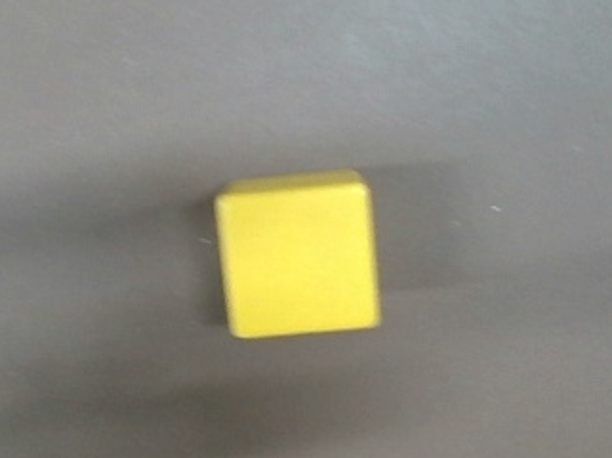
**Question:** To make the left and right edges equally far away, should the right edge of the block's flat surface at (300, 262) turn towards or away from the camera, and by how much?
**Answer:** Turn it 1° away from the camera

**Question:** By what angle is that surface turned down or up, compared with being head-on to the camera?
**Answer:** 12° down

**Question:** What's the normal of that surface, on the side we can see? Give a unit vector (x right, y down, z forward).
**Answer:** x=-0.01, y=0.16, z=-0.99

